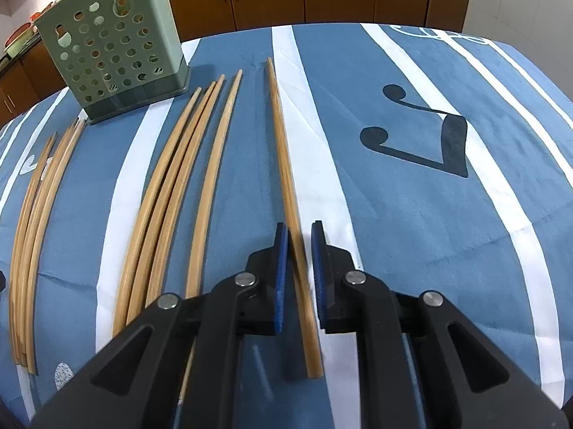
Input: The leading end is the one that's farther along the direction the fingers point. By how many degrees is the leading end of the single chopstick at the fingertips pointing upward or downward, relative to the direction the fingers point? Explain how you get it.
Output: Ends: upper (270,58); lower (317,378)
Axis, lower to upper (right, down, forward): [-0.11, -0.88, 0.47]
Fingers: [0.04, -0.42, 0.90]
Result: 37° upward
